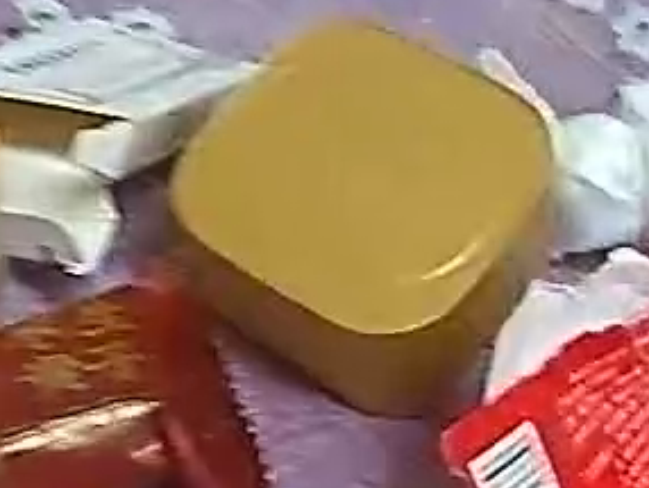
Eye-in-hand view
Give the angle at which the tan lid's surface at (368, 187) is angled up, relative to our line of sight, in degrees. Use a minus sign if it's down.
34
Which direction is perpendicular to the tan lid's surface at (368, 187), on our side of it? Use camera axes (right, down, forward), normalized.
(-0.07, -0.53, -0.85)
